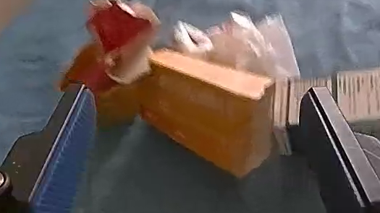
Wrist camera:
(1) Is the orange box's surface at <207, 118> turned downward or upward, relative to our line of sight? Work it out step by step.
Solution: Normal (right, down, forward): x=-0.75, y=0.10, z=-0.65
Result: downward
